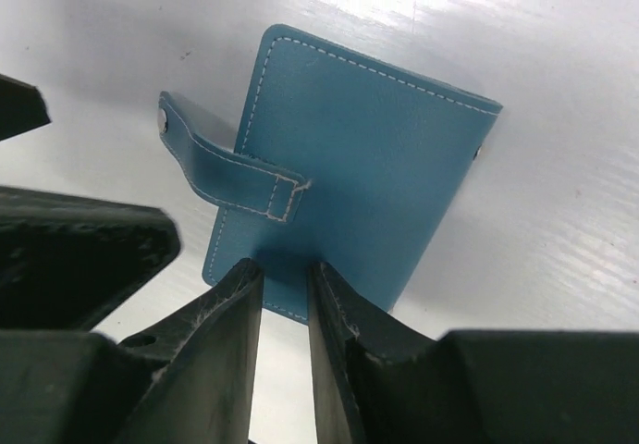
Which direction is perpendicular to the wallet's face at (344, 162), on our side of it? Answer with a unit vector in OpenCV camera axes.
[-0.04, 0.42, -0.91]
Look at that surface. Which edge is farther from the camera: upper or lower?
Lower
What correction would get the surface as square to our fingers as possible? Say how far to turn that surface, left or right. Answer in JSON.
{"turn": "right", "degrees": 7}
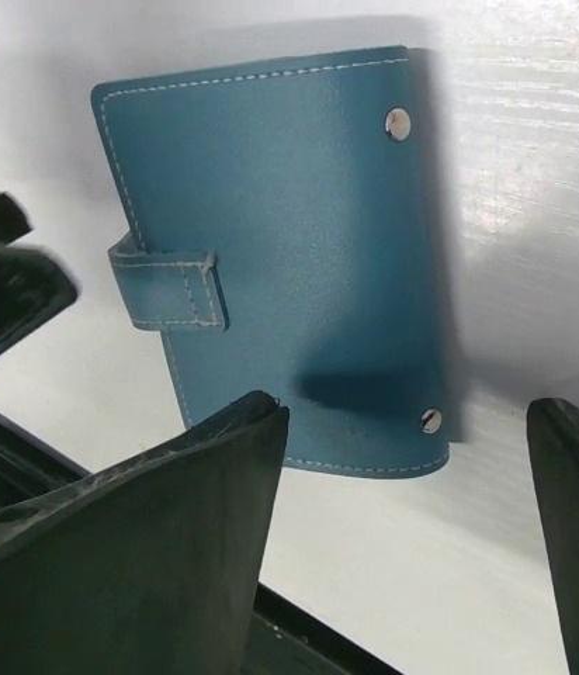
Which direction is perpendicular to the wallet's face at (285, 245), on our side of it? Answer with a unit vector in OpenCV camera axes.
[-0.45, 0.42, -0.79]
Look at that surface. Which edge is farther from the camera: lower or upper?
Lower
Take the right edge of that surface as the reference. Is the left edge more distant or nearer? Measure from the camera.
More distant
